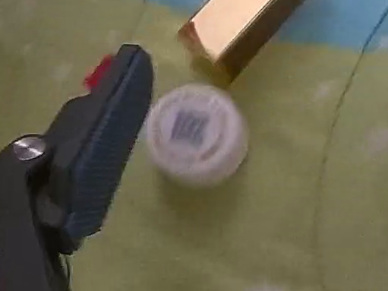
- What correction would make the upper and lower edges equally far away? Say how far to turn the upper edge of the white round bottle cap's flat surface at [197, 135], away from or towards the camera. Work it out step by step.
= Normal (right, down, forward): (-0.28, -0.27, -0.92)
Result: turn it 17 degrees towards the camera
